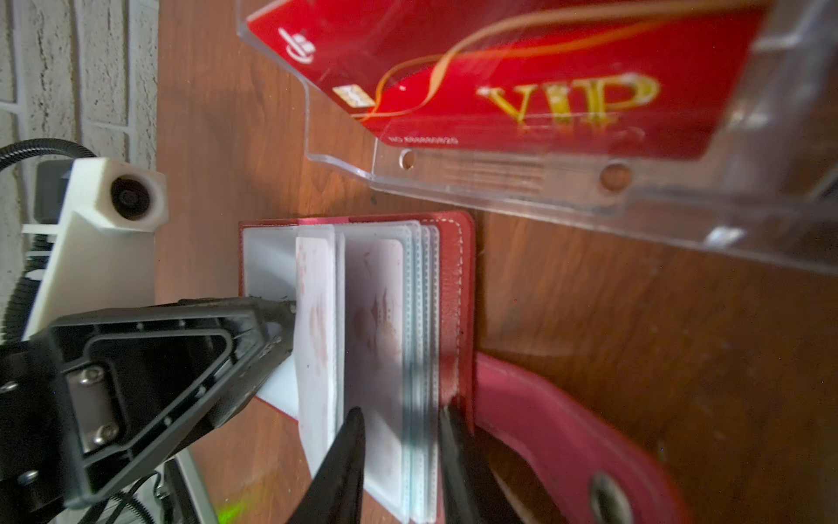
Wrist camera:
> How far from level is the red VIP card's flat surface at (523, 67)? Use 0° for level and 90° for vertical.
75 deg
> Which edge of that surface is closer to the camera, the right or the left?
the right edge
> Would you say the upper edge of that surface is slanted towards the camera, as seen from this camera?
yep
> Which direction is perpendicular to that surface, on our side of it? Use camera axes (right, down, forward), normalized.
(-0.31, 0.95, -0.02)
